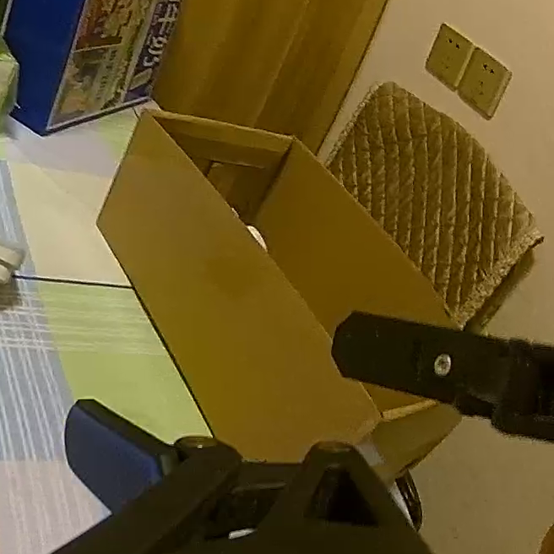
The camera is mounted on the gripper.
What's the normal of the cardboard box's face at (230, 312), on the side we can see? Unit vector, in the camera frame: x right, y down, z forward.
x=-0.67, y=0.02, z=-0.74
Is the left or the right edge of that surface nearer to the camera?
right
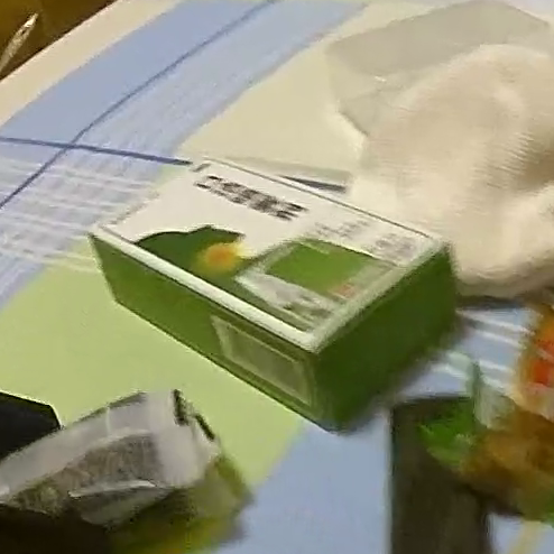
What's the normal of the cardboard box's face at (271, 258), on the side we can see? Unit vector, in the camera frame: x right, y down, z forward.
x=-0.22, y=-0.80, z=-0.56
